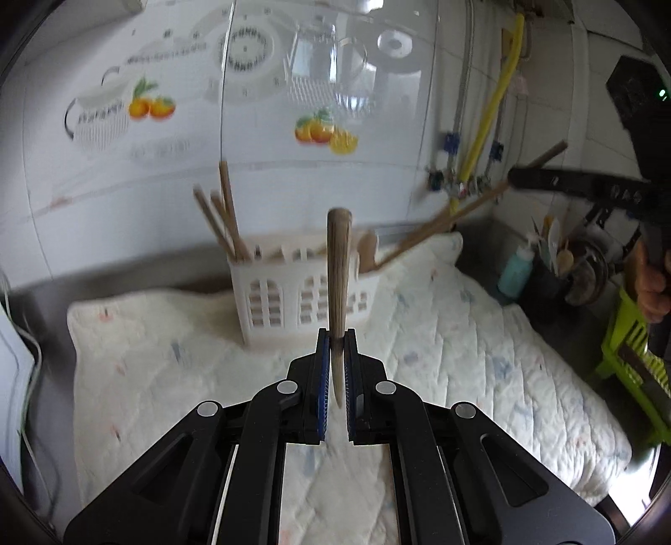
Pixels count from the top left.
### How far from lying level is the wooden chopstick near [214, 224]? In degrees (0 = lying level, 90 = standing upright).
67°

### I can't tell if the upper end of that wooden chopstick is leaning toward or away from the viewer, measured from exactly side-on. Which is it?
toward the viewer

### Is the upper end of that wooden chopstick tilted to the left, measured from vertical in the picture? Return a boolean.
true

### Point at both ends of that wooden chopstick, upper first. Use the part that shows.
[194, 187] and [235, 261]

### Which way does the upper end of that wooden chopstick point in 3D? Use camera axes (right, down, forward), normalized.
x=-0.10, y=-0.59, z=-0.80

